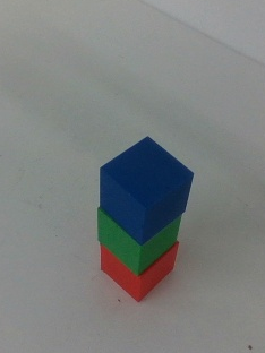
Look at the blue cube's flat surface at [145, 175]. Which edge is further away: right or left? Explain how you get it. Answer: Normal (right, down, forward): [0.10, -0.59, -0.80]
Result: right
